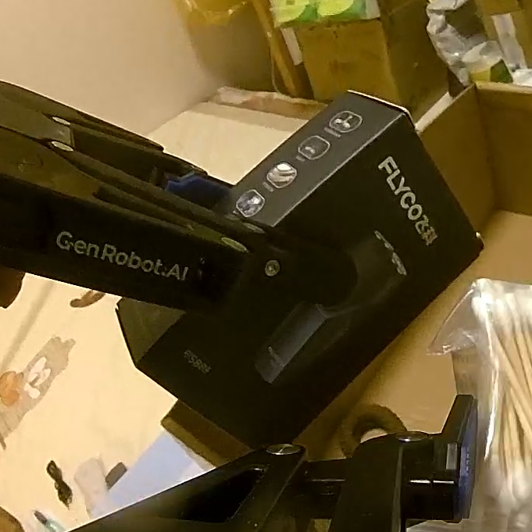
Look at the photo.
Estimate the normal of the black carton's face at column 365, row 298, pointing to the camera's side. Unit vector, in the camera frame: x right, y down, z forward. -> [0.30, 0.21, -0.93]
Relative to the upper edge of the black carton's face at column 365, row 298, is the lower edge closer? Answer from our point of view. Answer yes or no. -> No
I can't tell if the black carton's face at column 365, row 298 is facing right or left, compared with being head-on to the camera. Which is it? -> Right
